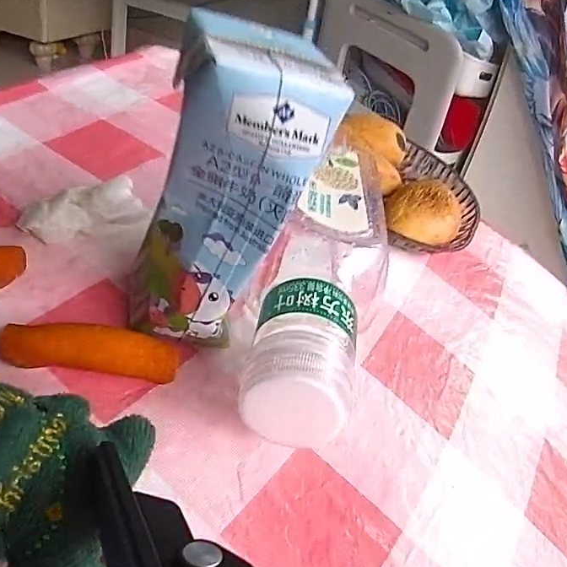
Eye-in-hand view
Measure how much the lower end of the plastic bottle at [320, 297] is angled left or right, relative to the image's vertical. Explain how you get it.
Ends: lower [276, 442]; upper [348, 150]
Result: 14 degrees left
